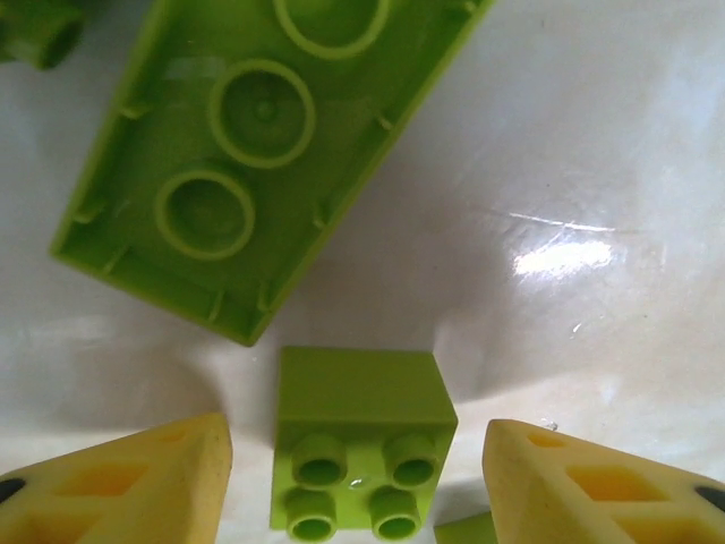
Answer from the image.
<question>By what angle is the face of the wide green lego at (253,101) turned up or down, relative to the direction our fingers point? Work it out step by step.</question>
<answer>Normal (right, down, forward): [0.04, 0.46, -0.89]
Fingers: [-0.01, -0.43, 0.90]
Result: 2° down.</answer>
